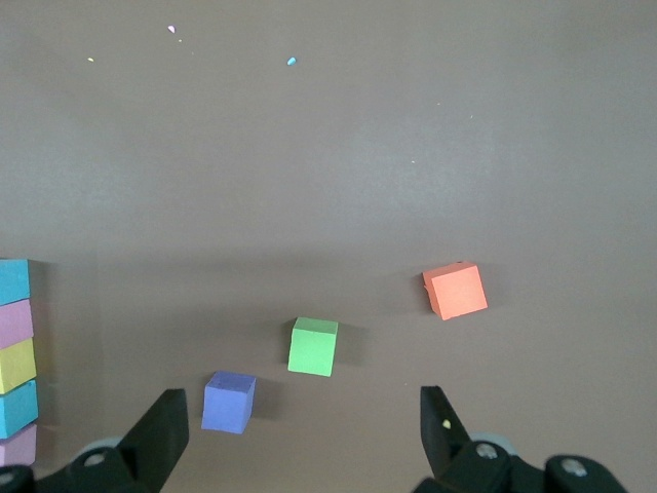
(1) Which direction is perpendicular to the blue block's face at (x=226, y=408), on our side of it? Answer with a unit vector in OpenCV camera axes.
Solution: x=-0.02, y=0.10, z=-0.99
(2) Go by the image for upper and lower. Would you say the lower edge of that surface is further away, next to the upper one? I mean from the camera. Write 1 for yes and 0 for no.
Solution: 1
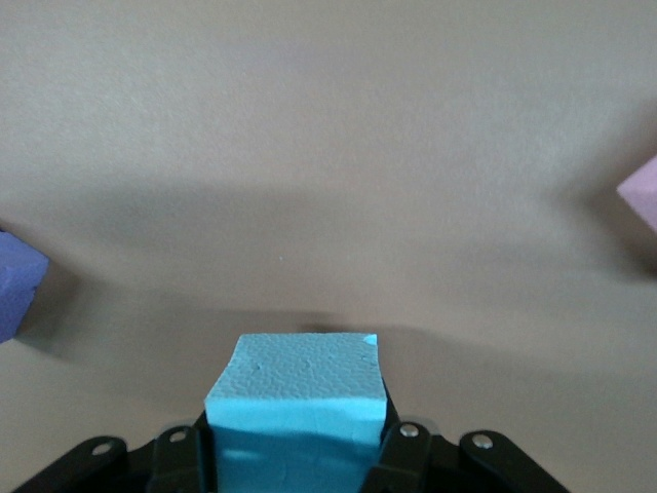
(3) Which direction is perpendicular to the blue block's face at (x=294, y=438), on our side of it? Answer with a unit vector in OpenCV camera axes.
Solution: x=-0.04, y=0.20, z=-0.98
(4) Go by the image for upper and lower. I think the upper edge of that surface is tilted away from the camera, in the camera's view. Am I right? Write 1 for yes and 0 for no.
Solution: 0
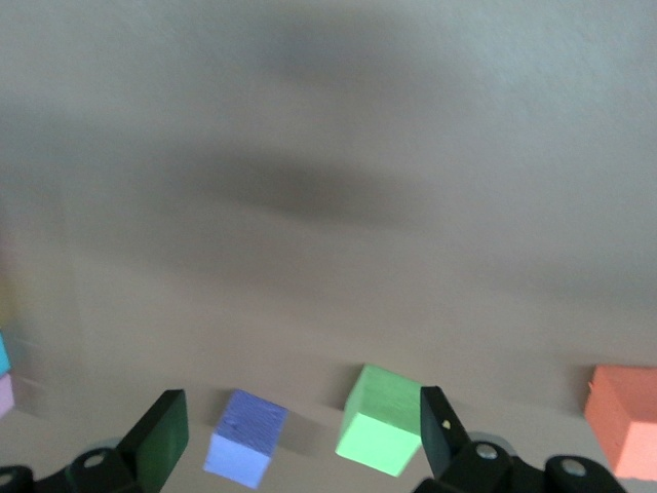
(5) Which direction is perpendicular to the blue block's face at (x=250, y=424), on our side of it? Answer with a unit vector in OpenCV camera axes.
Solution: x=0.33, y=-0.82, z=-0.47
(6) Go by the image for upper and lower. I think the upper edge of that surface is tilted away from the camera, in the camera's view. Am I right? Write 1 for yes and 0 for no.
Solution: 1
